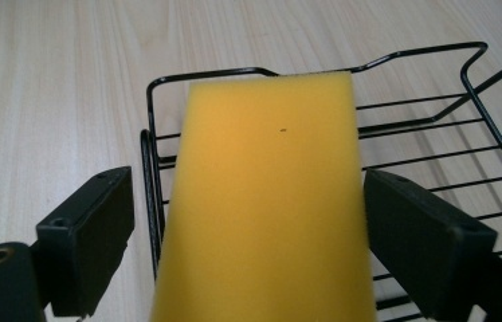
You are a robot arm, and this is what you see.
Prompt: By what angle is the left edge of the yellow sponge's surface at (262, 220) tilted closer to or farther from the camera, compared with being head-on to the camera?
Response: 8° closer

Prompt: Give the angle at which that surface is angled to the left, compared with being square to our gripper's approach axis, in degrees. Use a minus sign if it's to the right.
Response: 1

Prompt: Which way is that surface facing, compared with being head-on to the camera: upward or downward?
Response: up

